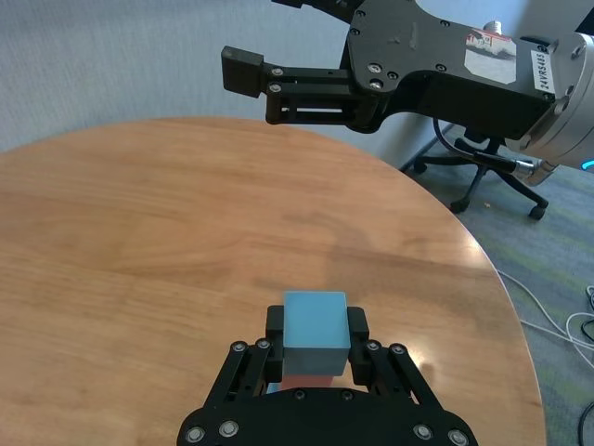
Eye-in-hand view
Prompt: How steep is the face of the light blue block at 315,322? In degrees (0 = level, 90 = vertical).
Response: 4°

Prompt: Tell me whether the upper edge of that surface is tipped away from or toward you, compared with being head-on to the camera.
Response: Away

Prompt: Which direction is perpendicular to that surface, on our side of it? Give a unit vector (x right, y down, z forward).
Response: (-0.01, -0.75, -0.66)

